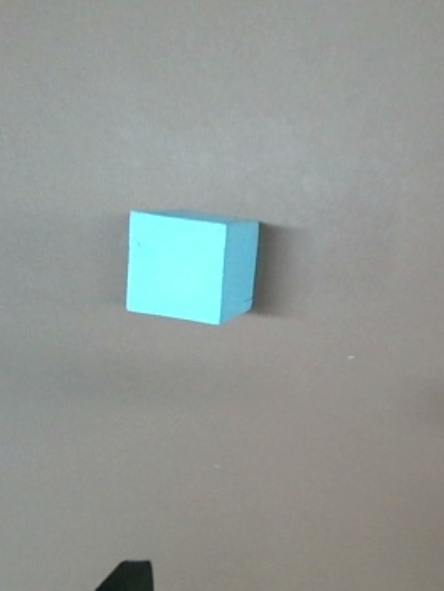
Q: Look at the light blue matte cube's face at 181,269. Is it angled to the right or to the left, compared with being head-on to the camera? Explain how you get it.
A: Normal (right, down, forward): x=-0.37, y=0.13, z=-0.92
Result: Left
